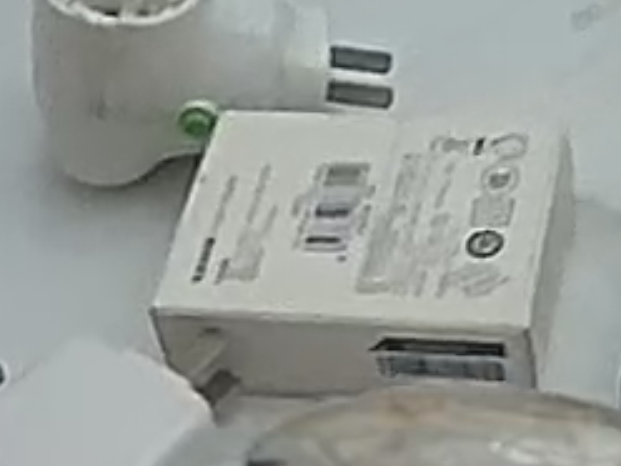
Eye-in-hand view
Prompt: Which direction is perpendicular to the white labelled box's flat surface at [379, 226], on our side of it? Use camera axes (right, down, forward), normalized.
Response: (-0.19, -0.68, -0.71)

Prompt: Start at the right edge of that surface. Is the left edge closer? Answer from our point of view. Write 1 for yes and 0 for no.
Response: 0

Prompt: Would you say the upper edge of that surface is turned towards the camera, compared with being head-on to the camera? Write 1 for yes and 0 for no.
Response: 0

